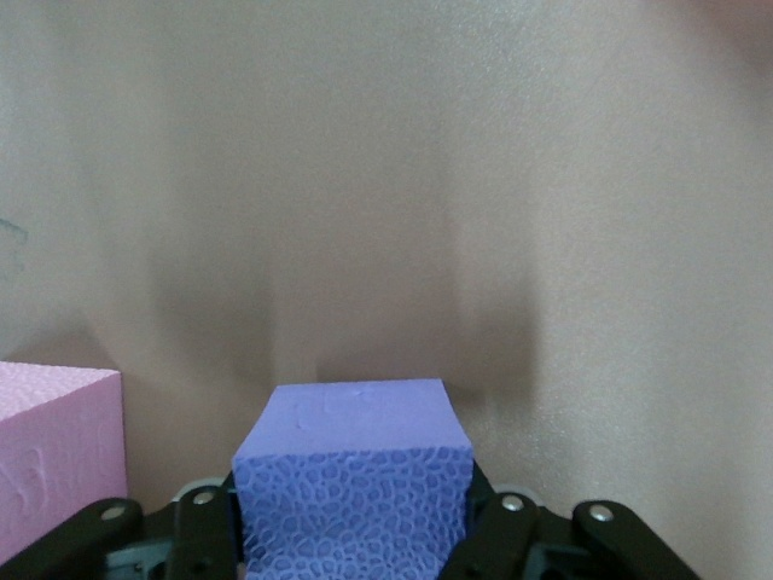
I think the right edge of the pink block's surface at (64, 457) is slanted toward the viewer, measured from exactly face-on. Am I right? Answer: Nope.
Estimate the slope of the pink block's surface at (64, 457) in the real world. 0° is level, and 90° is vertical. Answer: 89 degrees.
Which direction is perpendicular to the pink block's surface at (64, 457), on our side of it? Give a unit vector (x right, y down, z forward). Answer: (0.98, 0.04, -0.18)
